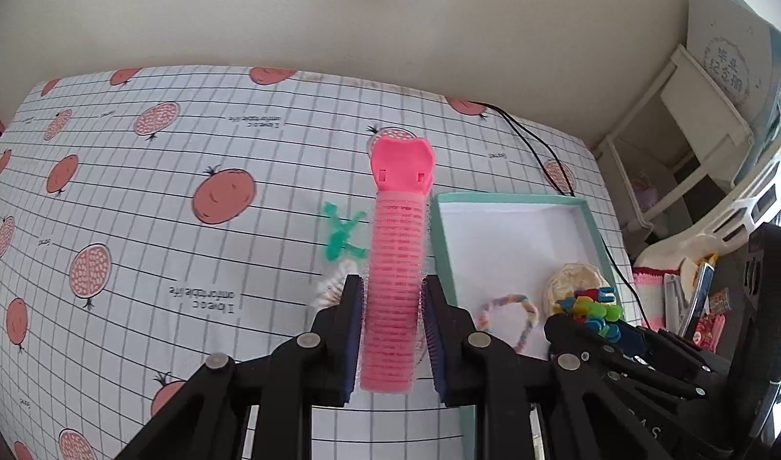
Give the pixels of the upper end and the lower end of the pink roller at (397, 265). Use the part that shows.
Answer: (406, 137) and (386, 392)
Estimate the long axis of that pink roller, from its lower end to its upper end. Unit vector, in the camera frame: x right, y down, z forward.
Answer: x=0.08, y=-0.97, z=0.21
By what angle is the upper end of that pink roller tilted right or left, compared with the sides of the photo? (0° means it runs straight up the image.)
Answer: 5° right
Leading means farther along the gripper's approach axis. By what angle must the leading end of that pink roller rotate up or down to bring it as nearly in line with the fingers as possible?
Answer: turn it 58° down
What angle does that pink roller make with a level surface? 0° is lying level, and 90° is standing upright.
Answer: 15°
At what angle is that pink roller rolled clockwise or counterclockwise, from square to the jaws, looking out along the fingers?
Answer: 5° clockwise
